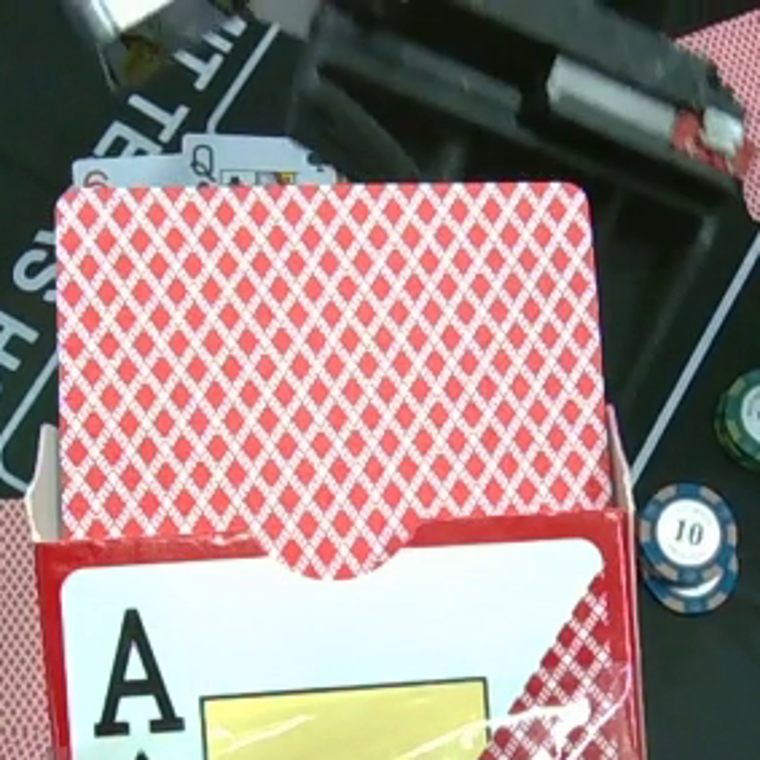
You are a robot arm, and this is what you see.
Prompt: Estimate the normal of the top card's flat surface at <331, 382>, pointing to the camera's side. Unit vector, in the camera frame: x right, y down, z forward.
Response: (0.08, -0.39, -0.92)

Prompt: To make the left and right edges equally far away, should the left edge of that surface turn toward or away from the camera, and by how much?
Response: Turn it away from the camera by 2 degrees

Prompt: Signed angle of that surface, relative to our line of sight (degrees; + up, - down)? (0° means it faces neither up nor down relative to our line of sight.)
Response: 23

